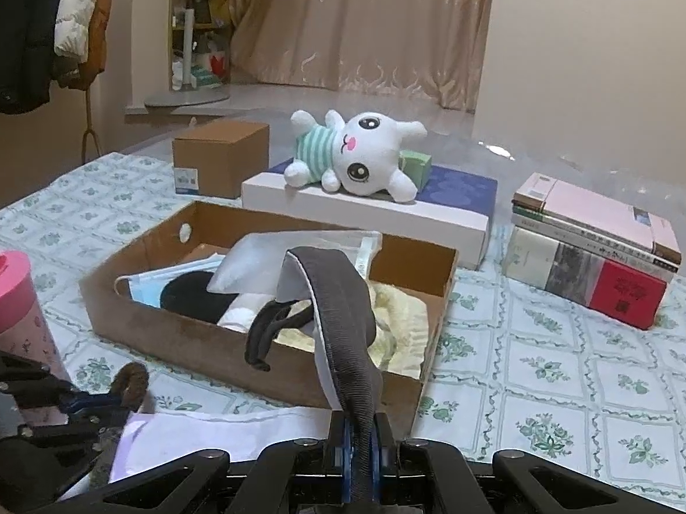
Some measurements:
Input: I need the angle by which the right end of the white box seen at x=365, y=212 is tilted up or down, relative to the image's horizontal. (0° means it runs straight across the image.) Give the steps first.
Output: Ends: right x=489, y=237; left x=240, y=193
Result: 10° down
